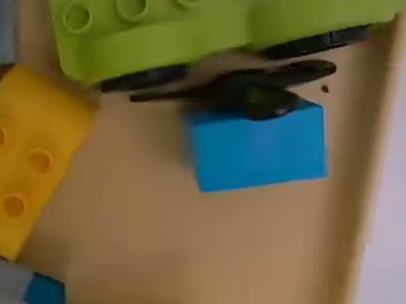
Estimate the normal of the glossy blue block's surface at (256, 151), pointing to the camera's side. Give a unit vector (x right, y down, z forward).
[0.14, 0.11, -0.98]
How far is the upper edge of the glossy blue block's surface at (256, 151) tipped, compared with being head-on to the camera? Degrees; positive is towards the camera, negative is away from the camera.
6
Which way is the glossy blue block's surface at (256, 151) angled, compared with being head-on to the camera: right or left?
right
